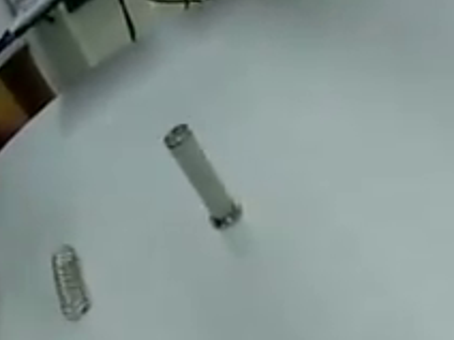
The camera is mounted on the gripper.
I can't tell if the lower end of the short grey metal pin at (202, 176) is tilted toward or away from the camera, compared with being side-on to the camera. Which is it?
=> away
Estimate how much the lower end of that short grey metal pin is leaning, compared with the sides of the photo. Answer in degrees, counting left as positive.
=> -33
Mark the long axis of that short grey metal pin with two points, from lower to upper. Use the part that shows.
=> (233, 223) and (172, 129)
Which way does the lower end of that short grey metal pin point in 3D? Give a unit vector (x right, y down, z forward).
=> (0.42, 0.68, 0.60)
